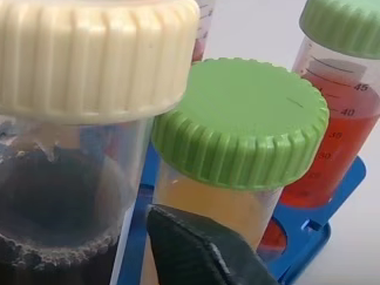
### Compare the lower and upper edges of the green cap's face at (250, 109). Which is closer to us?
Lower

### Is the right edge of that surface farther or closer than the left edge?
Farther

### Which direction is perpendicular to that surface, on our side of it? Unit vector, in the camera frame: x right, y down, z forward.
[0.18, -0.76, -0.63]

